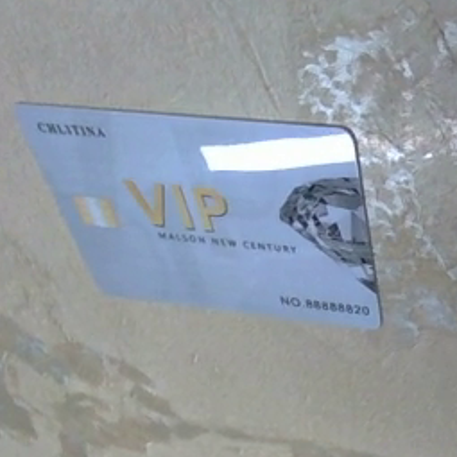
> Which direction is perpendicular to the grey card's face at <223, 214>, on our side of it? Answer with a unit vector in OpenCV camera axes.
(-0.47, 0.51, -0.72)
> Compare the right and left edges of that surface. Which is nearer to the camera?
Right.
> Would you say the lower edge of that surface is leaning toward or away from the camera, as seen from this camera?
Away.
